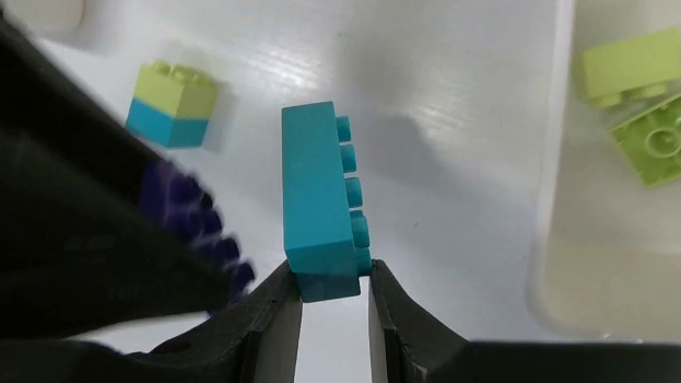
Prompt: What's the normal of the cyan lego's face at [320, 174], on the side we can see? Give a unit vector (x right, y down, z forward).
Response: (-0.11, -0.67, -0.73)

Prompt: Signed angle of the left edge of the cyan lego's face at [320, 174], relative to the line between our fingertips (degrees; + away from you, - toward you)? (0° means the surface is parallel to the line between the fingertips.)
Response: 5

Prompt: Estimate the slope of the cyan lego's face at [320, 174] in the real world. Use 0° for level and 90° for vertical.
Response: 51 deg

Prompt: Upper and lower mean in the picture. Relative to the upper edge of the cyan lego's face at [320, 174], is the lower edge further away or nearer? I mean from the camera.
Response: Nearer

